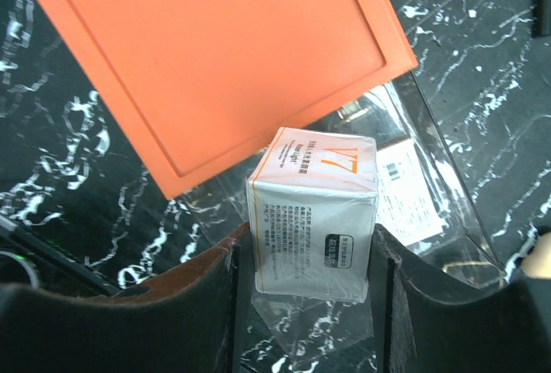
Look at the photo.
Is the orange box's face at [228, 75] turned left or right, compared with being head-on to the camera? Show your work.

Normal (right, down, forward): [-0.18, 0.21, -0.96]
Result: left

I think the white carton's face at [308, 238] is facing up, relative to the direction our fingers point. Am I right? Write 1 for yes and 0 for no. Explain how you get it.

Normal (right, down, forward): [-0.20, 0.46, -0.86]
Fingers: [0.09, -0.76, 0.64]
Result: 1

